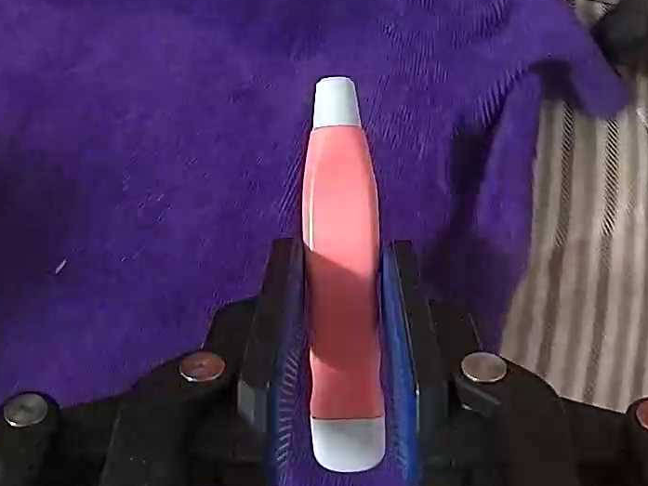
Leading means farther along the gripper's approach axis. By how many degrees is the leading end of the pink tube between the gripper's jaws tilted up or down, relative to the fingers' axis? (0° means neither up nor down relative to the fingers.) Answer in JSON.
{"direction": "up", "degrees": 49}
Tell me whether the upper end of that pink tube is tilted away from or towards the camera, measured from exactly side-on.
away
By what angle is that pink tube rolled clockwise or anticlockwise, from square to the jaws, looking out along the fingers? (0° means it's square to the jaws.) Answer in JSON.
{"direction": "anticlockwise", "degrees": 3}
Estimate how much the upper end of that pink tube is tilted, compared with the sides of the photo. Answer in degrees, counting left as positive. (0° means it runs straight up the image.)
2
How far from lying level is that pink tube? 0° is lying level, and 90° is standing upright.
4 degrees
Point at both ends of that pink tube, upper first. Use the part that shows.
337,77 and 350,472
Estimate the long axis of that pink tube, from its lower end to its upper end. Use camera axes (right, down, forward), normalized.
x=-0.02, y=-0.97, z=0.23
